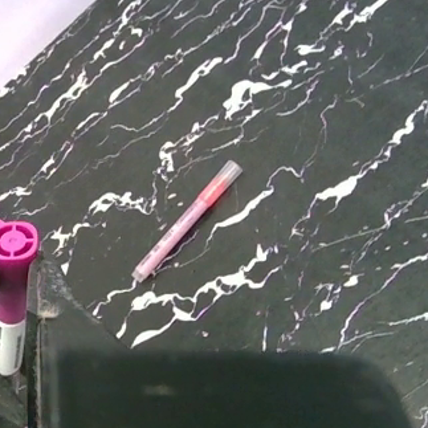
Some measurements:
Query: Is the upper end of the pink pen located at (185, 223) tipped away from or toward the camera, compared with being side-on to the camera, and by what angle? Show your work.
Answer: Ends: upper (237, 164); lower (135, 280)
Axis, lower to upper (right, down, forward): x=0.64, y=-0.75, z=0.14
Result: 6° away
